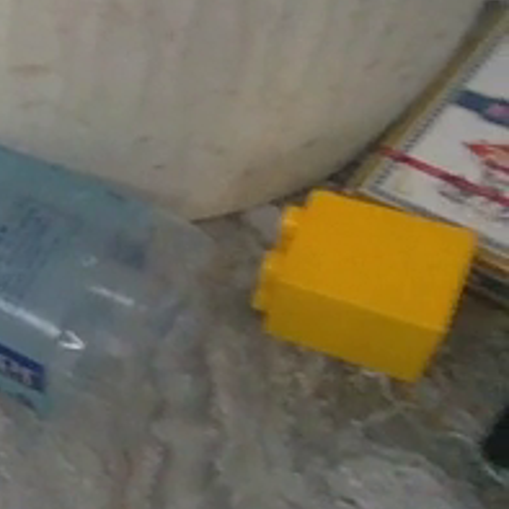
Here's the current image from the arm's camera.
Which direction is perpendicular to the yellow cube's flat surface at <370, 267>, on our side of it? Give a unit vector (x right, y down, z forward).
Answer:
x=0.08, y=-0.48, z=-0.87
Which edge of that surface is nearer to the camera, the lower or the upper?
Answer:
The lower edge
